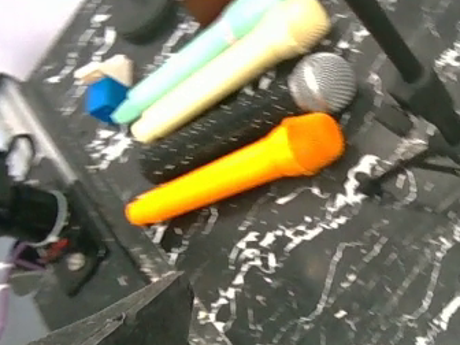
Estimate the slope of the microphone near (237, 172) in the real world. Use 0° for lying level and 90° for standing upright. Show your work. Ends: left (128, 218); right (340, 128)
Axis, right to left (right, down, forward): x=-0.74, y=0.32, z=0.59
Up: x=-0.62, y=-0.33, z=-0.71
Result: 4 deg
